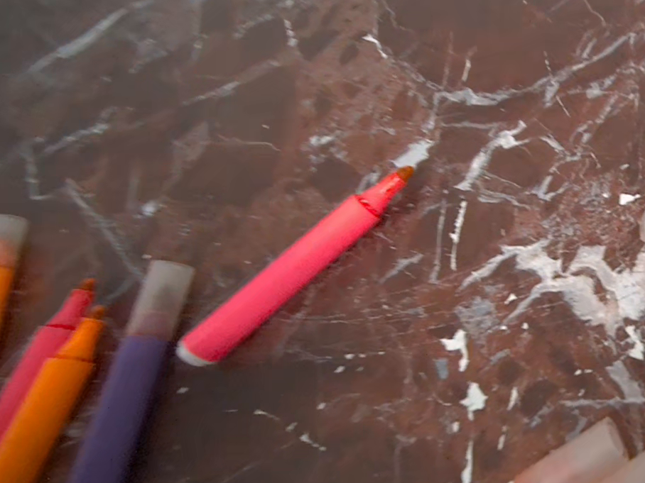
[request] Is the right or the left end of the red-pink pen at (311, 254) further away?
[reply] Left
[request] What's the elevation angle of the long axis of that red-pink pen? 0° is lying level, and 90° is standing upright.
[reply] 1 degree
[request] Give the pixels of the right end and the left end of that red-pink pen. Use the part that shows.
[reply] (413, 168) and (184, 361)
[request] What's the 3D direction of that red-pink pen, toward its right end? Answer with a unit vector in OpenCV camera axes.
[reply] (0.68, -0.65, -0.33)
